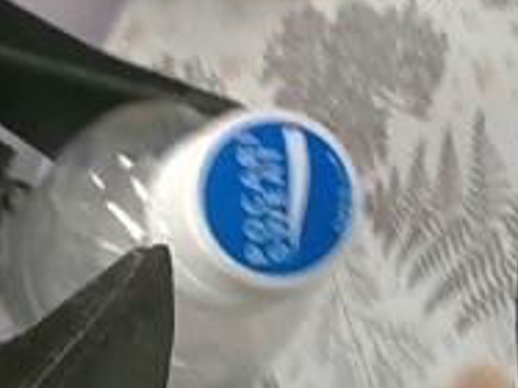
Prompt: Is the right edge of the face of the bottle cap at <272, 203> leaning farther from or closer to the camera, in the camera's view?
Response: Farther from the camera.

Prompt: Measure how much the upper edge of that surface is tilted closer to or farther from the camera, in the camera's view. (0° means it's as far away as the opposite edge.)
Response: Farther from the camera by 3 degrees.

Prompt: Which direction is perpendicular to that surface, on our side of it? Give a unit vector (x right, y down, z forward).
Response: (0.55, -0.05, -0.83)

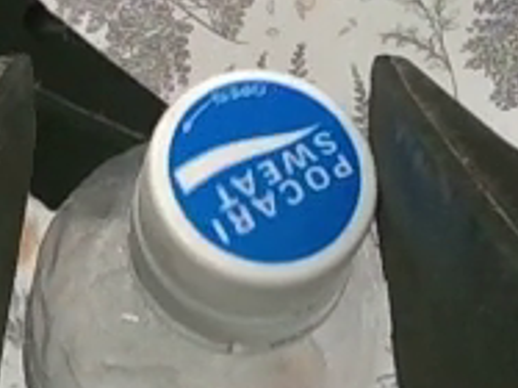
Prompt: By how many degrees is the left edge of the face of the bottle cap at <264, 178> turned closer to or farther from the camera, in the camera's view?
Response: Closer to the camera by 9 degrees.

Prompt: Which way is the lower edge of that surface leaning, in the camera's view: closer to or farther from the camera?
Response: Closer to the camera.

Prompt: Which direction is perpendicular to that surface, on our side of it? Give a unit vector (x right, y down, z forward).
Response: (0.14, -0.36, -0.92)

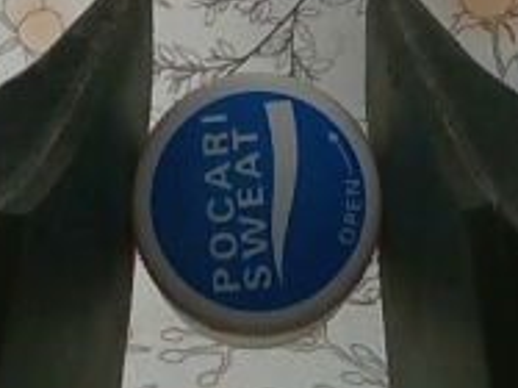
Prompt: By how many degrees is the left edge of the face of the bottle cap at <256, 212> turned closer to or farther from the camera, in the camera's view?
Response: Closer to the camera by 2 degrees.

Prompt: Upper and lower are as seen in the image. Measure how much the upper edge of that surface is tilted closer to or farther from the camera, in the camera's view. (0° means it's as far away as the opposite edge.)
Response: Closer to the camera by 4 degrees.

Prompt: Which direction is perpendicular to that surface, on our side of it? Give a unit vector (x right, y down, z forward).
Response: (0.03, 0.05, -1.00)

